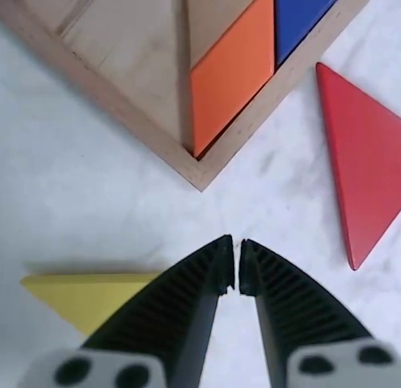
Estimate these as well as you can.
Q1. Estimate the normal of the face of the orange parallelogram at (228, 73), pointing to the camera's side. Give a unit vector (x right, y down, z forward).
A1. (-0.10, 0.22, -0.97)

